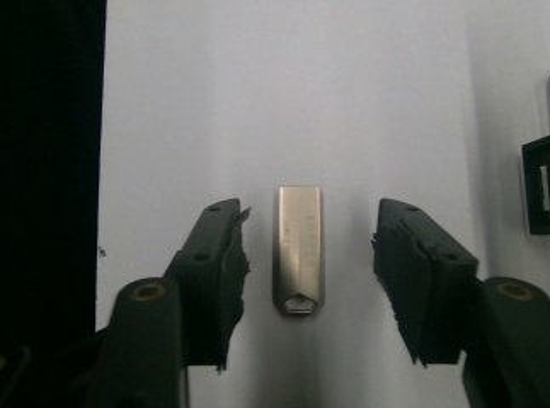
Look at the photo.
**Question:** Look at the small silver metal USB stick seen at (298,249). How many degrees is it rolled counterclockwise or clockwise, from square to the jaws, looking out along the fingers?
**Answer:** clockwise by 2 degrees

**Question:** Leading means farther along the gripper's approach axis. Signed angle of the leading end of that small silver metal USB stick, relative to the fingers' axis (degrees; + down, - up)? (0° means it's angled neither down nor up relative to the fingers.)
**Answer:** -61

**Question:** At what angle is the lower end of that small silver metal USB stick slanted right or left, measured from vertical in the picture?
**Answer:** left by 2 degrees

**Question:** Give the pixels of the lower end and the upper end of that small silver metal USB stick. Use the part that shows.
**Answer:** (297,313) and (300,187)

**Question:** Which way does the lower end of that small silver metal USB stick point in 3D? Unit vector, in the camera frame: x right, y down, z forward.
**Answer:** x=-0.04, y=0.98, z=-0.19

